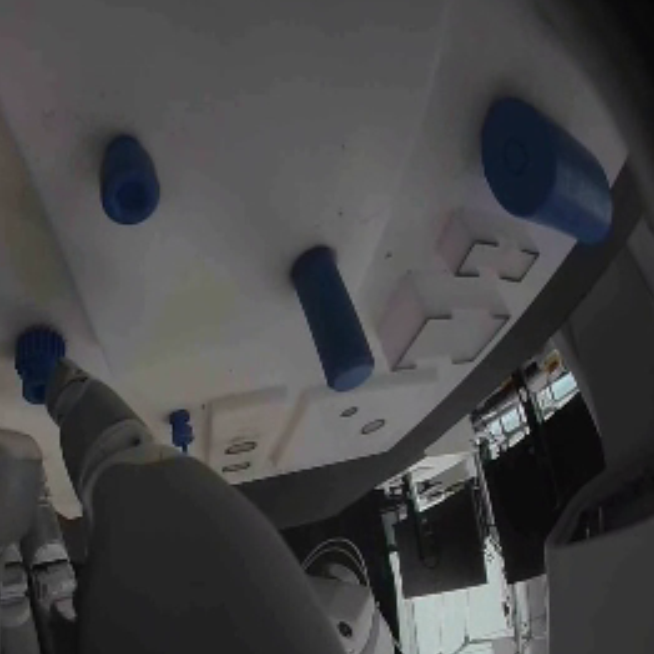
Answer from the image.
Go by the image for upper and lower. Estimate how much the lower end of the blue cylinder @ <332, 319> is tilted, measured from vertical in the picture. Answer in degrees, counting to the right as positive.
22
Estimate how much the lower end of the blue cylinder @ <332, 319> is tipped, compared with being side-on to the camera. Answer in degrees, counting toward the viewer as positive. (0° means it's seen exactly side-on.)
29
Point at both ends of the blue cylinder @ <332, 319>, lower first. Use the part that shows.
<357, 385> and <304, 254>
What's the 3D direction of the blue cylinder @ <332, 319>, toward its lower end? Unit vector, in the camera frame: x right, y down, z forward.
(0.39, 0.80, -0.46)
